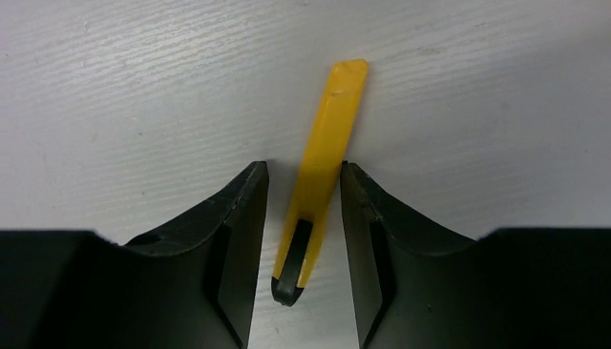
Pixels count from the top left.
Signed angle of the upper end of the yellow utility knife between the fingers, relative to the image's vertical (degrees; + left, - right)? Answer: -15
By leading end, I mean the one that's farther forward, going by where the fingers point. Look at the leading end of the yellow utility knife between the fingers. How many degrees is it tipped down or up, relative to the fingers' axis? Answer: Up by 45°
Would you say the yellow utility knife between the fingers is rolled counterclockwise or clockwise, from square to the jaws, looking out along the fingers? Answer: Clockwise
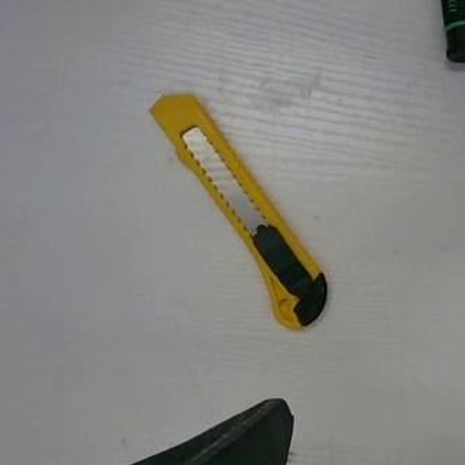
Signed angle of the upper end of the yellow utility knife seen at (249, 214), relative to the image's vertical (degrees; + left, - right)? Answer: 36
